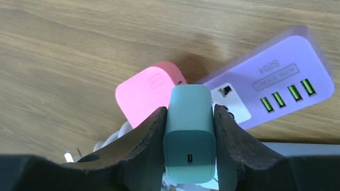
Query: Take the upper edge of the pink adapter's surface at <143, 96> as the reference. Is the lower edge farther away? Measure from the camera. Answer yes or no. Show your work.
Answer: Normal (right, down, forward): [-0.46, 0.33, -0.83]
Result: Yes
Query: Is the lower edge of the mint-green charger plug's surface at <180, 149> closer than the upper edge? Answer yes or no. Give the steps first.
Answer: Normal (right, down, forward): [-0.10, 0.48, -0.87]
Result: No
